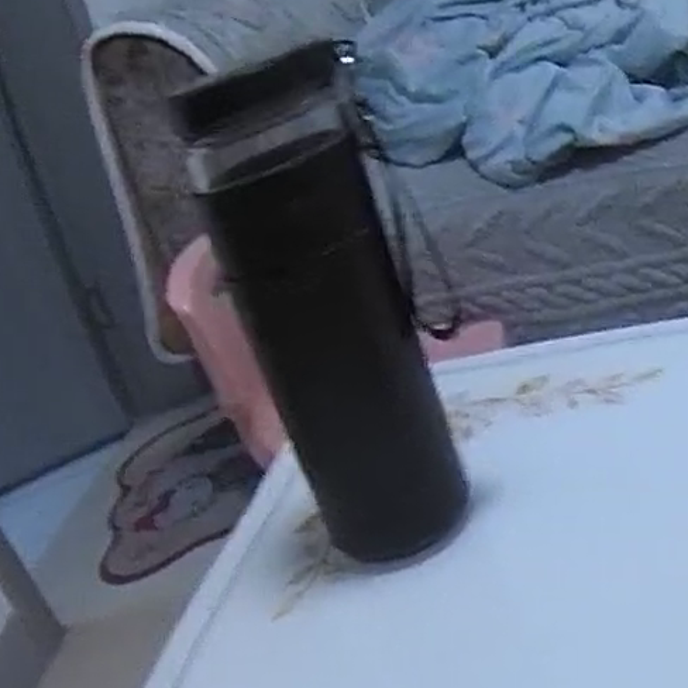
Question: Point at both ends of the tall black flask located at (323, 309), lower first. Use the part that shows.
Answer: (417, 554) and (246, 63)

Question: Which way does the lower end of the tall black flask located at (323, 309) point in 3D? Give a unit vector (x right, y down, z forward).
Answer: [0.34, 0.88, 0.32]

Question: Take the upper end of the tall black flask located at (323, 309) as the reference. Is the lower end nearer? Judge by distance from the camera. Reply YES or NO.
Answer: NO

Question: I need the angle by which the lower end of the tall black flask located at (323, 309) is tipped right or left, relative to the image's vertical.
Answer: Right by 19 degrees.

